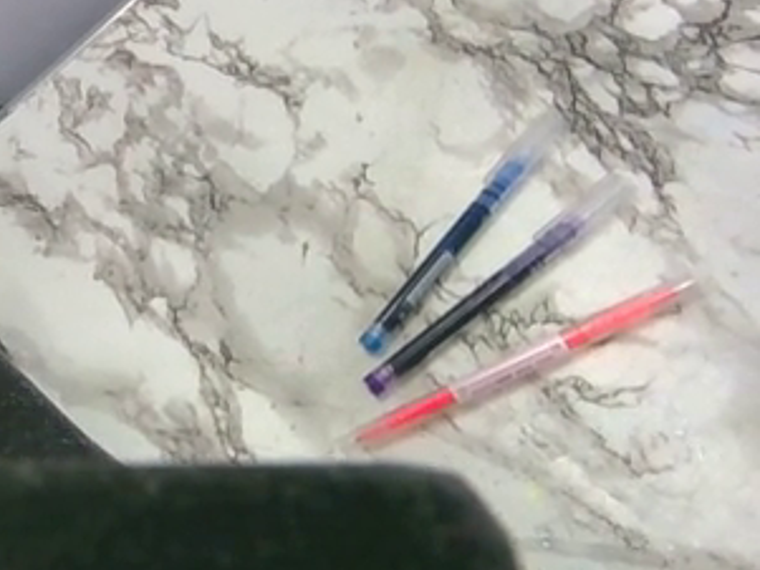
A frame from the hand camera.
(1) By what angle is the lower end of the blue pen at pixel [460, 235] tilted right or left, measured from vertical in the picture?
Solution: 40° left.
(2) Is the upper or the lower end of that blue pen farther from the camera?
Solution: Upper.
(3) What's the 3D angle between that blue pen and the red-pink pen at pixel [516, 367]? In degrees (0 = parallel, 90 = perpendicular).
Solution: 28°.
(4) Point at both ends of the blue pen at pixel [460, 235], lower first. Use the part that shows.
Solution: [366, 348] and [559, 115]
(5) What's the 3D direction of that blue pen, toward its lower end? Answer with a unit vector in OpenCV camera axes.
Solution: x=-0.60, y=0.76, z=-0.25
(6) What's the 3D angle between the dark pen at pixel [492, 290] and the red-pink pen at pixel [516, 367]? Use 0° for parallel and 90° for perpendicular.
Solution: 14°.
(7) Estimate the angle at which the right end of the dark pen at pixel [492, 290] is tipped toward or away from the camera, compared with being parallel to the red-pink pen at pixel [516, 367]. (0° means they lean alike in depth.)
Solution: 7° away.
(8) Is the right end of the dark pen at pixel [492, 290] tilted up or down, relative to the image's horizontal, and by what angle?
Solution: 39° up.
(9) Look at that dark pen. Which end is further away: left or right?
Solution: Right.
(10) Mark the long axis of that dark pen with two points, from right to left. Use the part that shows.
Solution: [625, 183] and [370, 390]
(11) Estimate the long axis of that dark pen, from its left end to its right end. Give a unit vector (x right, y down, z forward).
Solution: x=0.75, y=-0.66, z=0.08
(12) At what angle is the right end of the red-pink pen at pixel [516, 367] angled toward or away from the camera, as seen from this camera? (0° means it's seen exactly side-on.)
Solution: 0°.
